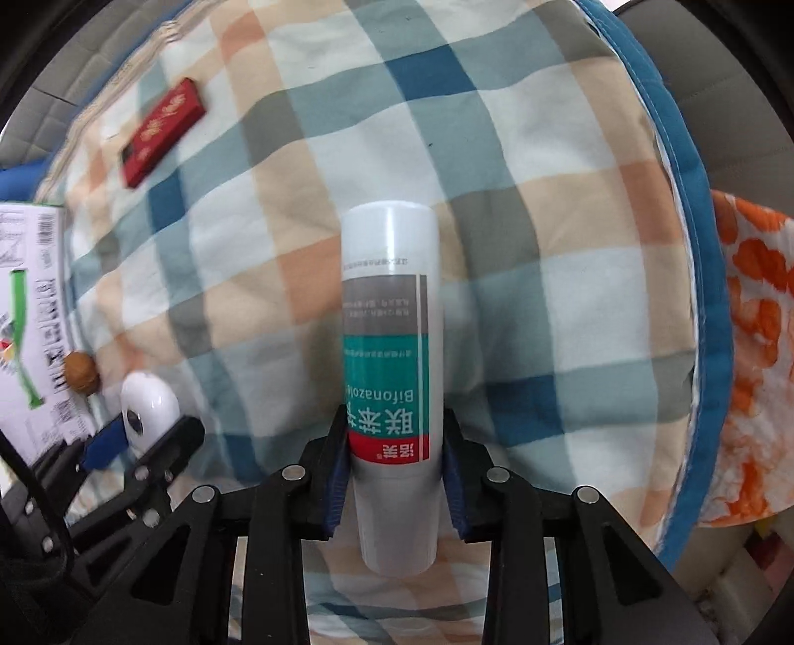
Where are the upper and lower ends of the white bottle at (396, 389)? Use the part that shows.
(390, 200) and (402, 576)
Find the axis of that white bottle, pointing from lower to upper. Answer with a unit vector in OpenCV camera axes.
x=-0.03, y=-1.00, z=-0.05
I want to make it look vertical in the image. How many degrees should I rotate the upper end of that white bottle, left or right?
Turn it 2 deg right.
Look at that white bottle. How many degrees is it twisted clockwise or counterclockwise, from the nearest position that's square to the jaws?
2 deg counterclockwise.
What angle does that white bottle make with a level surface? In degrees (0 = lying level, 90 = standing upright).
8 deg.
